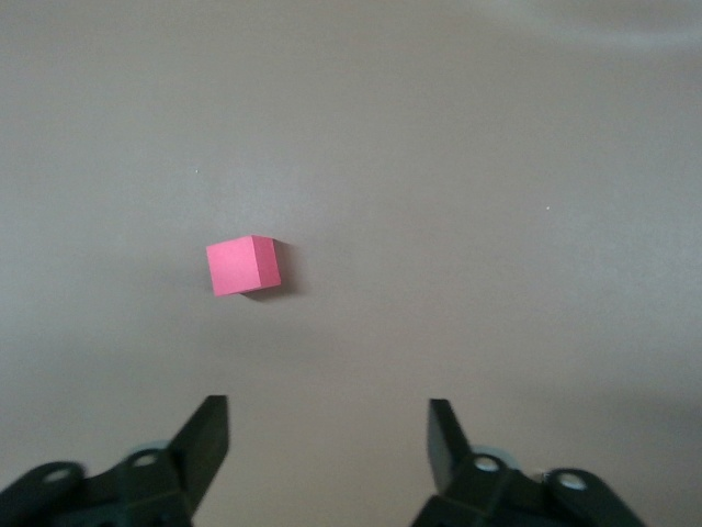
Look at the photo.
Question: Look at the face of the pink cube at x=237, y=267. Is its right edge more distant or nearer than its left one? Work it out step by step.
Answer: Normal (right, down, forward): x=-0.23, y=0.00, z=-0.97
Result: Nearer

